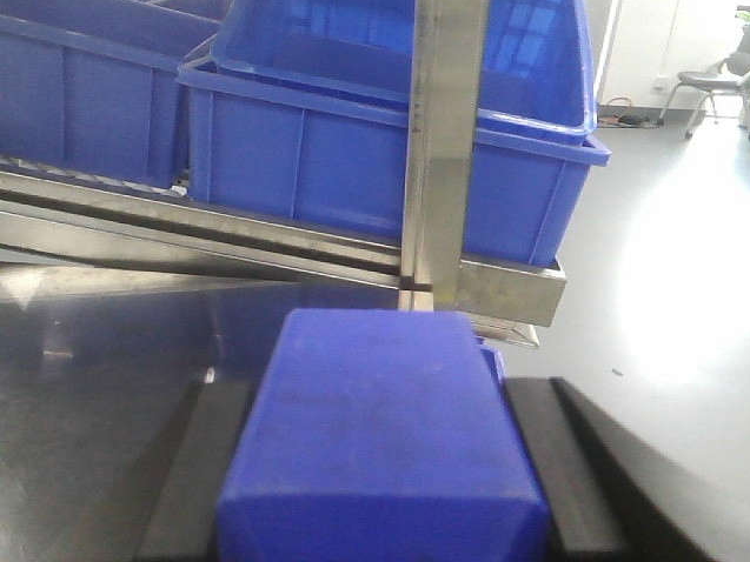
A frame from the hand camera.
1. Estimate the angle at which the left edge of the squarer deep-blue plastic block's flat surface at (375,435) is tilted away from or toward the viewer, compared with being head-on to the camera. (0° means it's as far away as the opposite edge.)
0 deg
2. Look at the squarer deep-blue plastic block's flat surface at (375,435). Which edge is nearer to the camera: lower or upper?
The lower edge
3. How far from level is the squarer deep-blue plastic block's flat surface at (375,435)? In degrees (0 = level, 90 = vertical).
10 deg
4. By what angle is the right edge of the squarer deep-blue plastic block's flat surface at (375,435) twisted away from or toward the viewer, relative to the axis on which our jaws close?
Toward the viewer by 1 deg
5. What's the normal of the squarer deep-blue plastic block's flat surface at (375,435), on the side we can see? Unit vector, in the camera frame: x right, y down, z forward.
(0.00, -0.95, -0.31)
